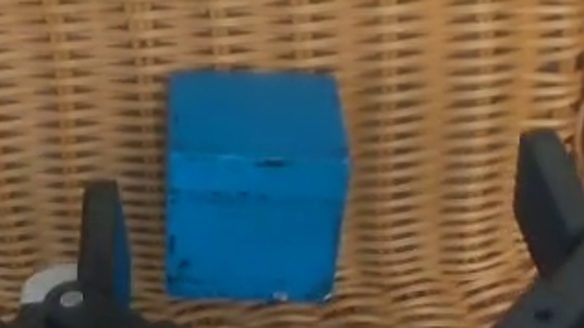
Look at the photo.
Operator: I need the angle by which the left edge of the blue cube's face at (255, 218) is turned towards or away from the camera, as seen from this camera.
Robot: 0°.
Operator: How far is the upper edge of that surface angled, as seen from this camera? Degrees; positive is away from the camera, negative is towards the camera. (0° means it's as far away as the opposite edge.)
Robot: -32
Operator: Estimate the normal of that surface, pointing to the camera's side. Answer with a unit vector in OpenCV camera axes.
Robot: [0.03, 0.50, -0.87]
